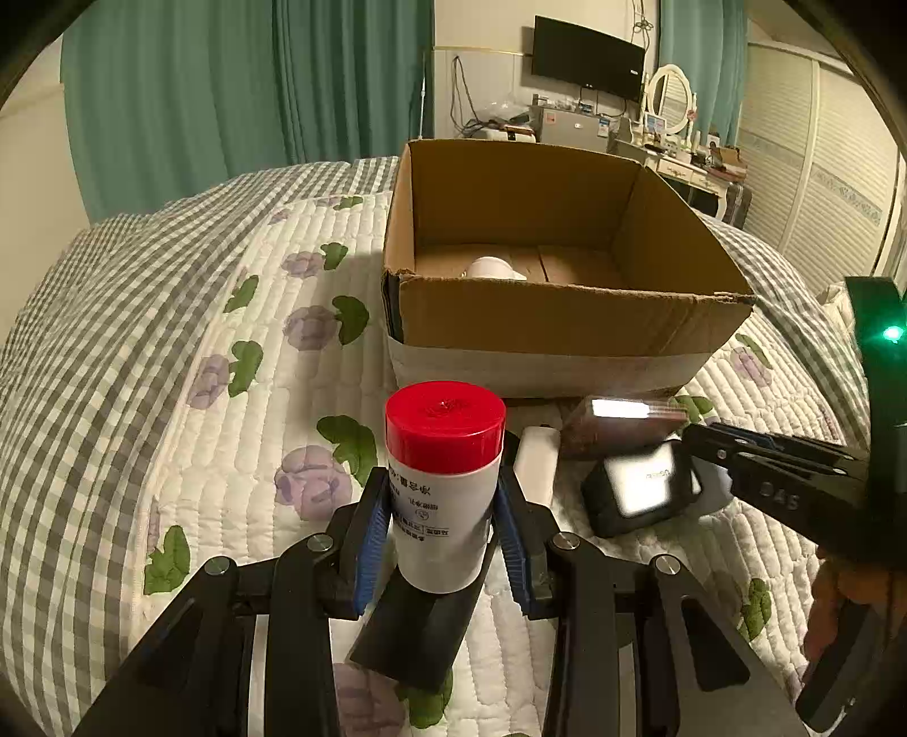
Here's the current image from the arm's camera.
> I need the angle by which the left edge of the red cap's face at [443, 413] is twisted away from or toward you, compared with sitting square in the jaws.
Toward me by 2°.
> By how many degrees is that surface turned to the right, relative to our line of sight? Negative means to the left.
6
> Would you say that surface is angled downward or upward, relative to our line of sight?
Upward.
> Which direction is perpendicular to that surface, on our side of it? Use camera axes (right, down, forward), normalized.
[0.06, -0.90, -0.42]
